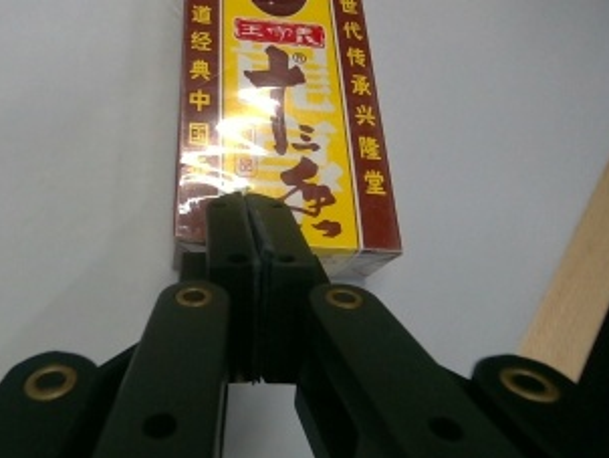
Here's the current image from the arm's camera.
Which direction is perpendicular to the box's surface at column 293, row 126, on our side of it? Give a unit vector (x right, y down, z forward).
(0.28, -0.36, -0.89)
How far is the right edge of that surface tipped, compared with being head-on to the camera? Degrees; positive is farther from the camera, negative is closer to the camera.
17
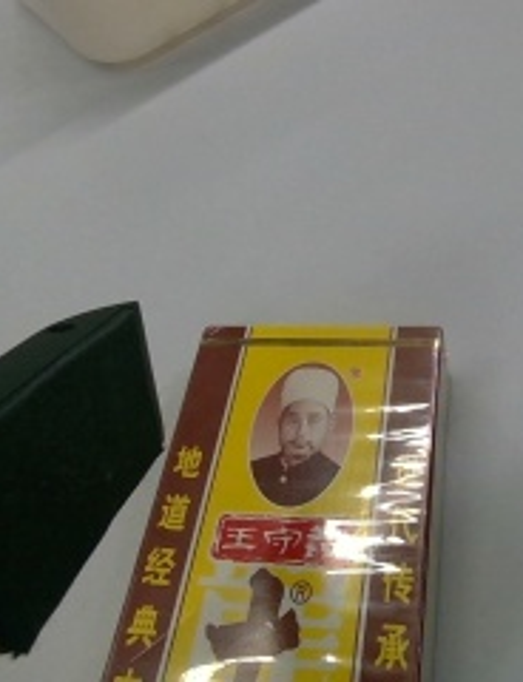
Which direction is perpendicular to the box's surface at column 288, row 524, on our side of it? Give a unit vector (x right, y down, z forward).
(-0.31, -0.53, -0.79)
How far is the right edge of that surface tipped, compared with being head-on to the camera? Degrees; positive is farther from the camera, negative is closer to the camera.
-17
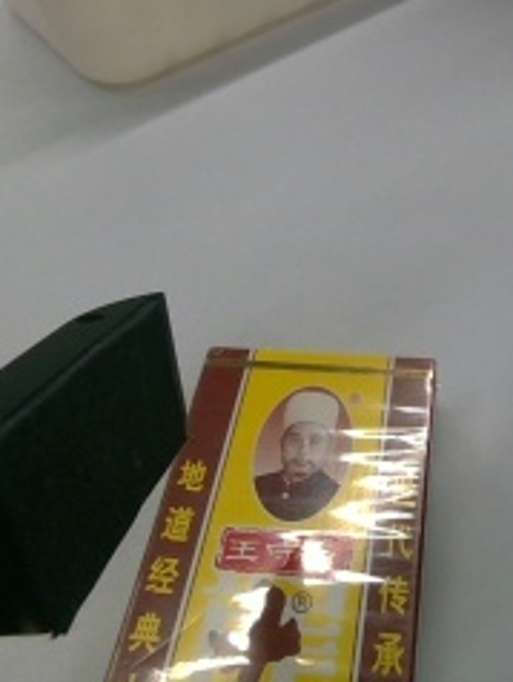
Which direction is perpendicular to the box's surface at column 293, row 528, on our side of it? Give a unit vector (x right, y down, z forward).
(-0.20, -0.58, -0.79)
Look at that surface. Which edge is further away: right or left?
The left edge
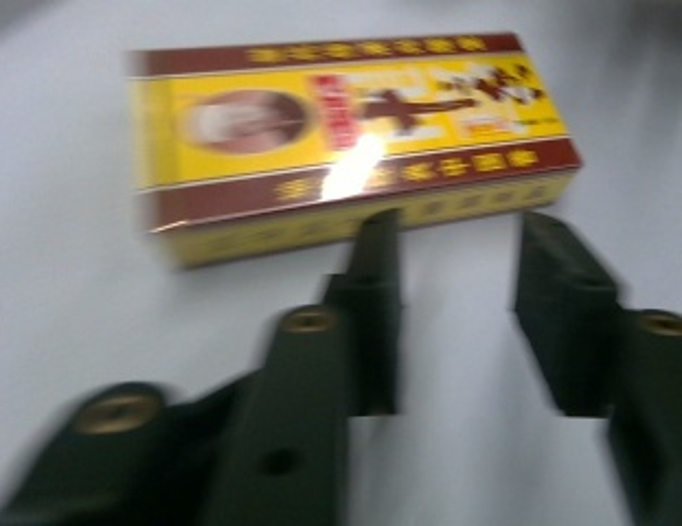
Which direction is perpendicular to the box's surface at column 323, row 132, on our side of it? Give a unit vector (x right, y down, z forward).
(0.04, -0.42, -0.91)
